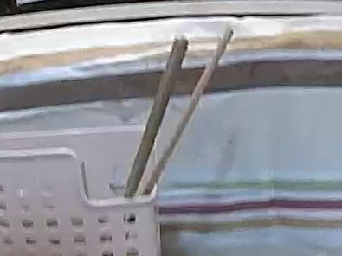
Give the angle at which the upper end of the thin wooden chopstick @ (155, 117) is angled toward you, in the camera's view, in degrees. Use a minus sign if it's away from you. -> 36
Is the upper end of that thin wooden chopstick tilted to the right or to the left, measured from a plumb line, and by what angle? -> 20° right
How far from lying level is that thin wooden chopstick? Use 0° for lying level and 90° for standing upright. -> 58°
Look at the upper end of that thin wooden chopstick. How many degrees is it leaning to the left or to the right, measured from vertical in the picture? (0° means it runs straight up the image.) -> 19° right
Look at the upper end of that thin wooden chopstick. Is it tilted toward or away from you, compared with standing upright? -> toward
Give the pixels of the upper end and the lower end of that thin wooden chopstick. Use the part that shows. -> (183, 36) and (128, 198)
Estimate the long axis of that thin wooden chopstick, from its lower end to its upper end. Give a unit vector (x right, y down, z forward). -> x=0.28, y=-0.76, z=-0.59
